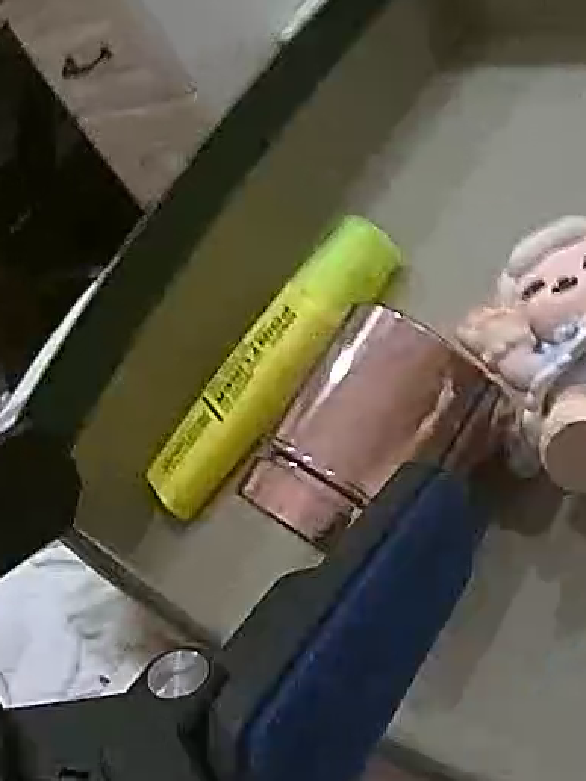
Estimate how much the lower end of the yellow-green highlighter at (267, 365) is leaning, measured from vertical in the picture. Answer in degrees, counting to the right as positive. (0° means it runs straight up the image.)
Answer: -37
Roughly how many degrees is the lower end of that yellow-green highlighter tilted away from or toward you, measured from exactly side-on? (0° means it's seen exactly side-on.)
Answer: Away by 4 degrees.
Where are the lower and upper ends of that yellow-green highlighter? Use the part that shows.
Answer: (166, 508) and (377, 225)
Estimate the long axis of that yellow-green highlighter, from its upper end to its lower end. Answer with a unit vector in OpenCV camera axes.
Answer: x=-0.62, y=0.78, z=0.06
